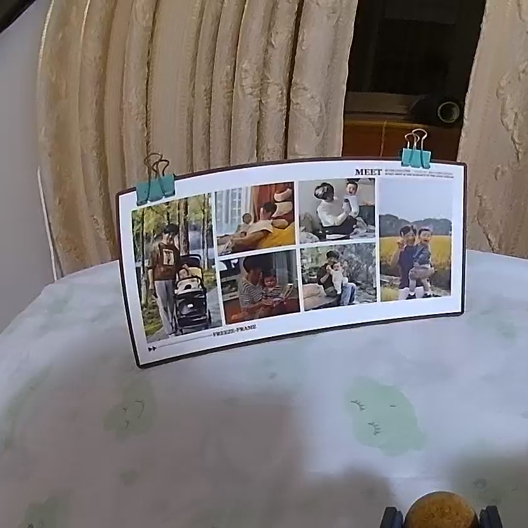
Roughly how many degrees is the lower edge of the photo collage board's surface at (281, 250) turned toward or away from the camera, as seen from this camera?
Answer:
1 deg away
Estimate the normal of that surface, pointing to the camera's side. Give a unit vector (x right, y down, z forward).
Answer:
[0.02, 0.05, -1.00]
